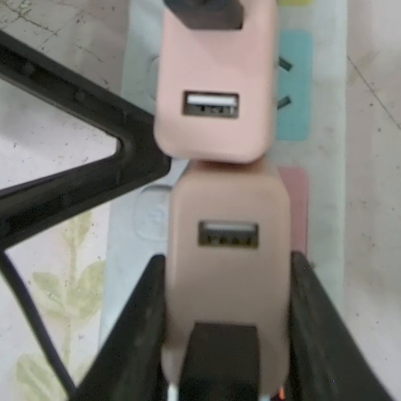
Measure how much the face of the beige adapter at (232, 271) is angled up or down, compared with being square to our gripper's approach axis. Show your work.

Normal (right, down, forward): x=-0.12, y=0.17, z=-0.98
Fingers: x=0.05, y=-0.71, z=0.70
Result: Up by 36 deg

